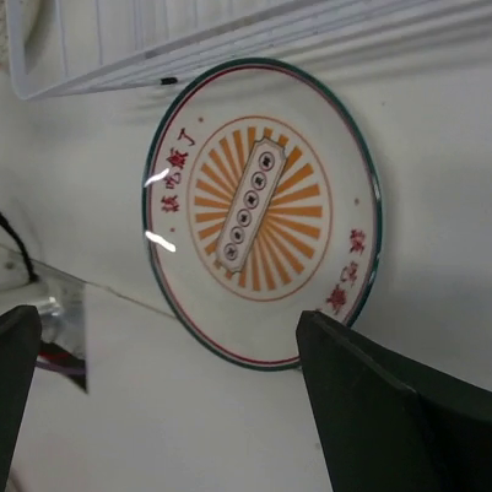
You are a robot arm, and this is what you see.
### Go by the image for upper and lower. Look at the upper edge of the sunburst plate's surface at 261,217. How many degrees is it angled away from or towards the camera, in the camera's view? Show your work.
Normal (right, down, forward): [-0.64, 0.13, -0.76]
Result: Towards by 6 degrees.

